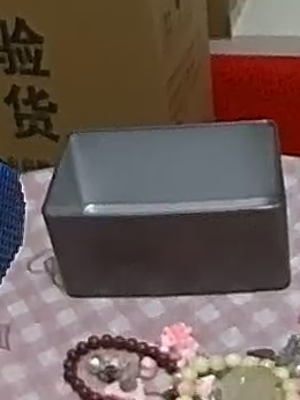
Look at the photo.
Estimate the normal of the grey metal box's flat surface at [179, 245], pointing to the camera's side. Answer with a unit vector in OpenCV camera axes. (-0.08, 0.61, -0.79)
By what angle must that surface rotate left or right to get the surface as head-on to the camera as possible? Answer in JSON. {"turn": "right", "degrees": 3}
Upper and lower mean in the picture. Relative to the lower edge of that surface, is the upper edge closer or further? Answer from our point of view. closer
